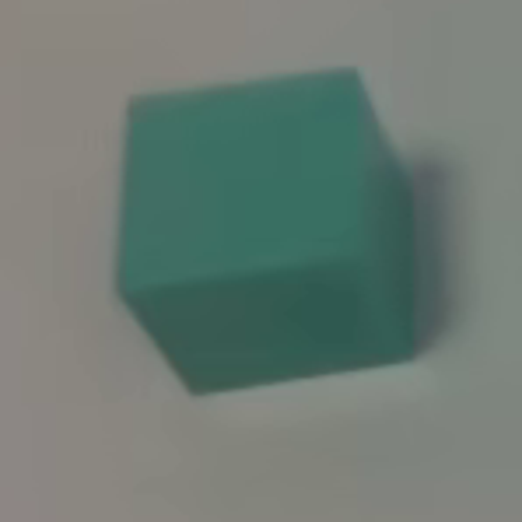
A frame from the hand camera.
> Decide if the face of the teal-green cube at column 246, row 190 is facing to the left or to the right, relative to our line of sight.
Left.
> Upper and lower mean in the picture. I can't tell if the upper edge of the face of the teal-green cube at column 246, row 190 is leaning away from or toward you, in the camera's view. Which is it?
Away.
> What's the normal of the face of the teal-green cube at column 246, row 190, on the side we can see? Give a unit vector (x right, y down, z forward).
(-0.23, -0.56, -0.80)
